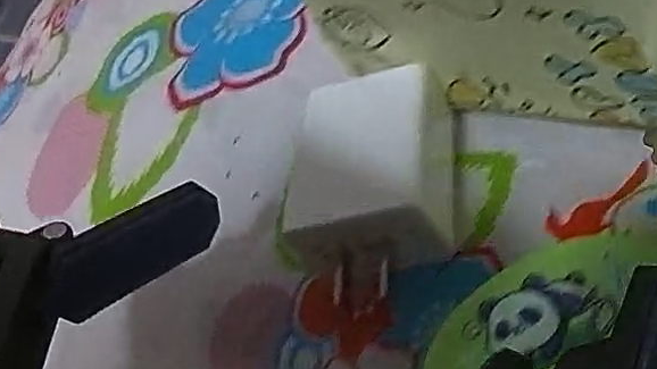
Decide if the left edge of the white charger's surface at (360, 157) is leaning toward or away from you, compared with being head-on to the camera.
Away.
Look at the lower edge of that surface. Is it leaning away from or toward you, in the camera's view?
Toward.
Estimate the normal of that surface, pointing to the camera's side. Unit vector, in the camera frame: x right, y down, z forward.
[-0.49, -0.53, -0.69]
